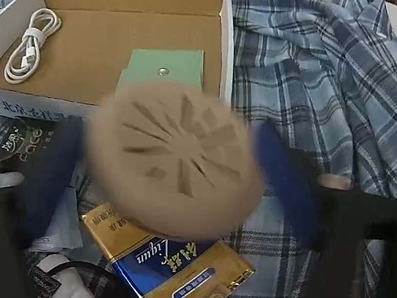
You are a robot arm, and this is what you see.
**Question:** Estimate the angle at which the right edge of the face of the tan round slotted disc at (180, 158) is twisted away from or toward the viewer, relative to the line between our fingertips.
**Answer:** 11 degrees away

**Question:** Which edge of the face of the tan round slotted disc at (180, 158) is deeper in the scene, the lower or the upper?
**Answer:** upper

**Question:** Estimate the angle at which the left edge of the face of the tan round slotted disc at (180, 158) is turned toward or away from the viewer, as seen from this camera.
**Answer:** 14 degrees toward

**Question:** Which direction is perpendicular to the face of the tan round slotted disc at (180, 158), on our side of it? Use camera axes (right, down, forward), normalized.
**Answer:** x=0.27, y=-0.45, z=-0.85

